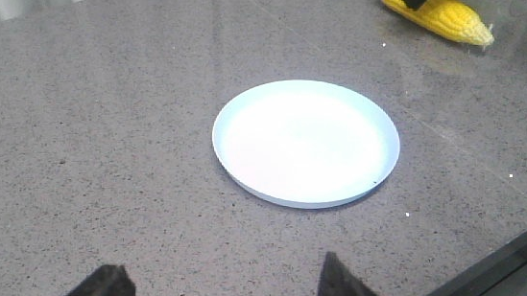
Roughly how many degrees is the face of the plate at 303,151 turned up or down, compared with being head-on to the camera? Up by 48°
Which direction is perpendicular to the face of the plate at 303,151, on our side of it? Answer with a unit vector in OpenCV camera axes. [0.04, -0.74, -0.67]
